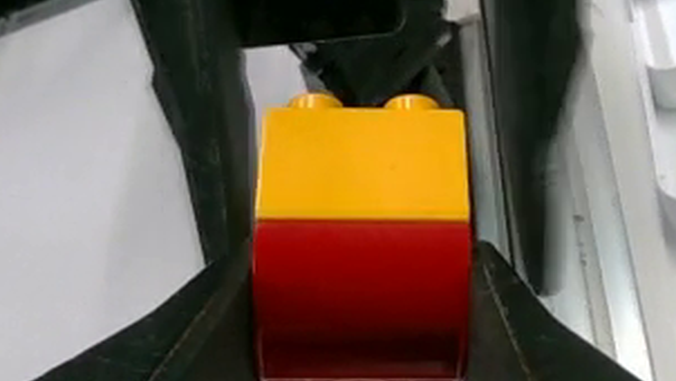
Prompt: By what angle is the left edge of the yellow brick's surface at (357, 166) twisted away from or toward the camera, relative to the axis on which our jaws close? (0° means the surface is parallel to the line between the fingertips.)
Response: 2 degrees toward the camera.

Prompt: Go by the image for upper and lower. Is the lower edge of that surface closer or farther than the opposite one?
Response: Closer.

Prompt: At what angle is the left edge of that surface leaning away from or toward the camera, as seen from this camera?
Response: 1 degree away from the camera.

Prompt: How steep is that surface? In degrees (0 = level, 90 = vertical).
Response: 27 degrees.

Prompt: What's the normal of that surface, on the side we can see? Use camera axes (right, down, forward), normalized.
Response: [-0.03, -0.45, -0.89]

